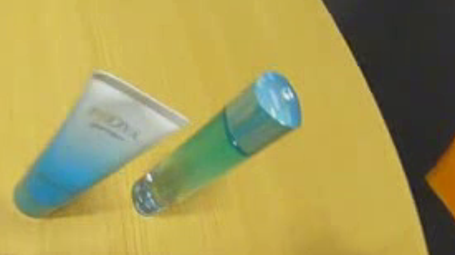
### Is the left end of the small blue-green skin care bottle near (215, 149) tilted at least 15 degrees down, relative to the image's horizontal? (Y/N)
Y

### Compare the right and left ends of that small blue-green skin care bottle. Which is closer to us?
The right end.

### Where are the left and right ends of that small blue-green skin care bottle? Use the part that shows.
(133, 206) and (293, 88)

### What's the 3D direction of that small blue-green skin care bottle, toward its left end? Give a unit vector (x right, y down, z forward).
x=-0.64, y=0.53, z=0.56

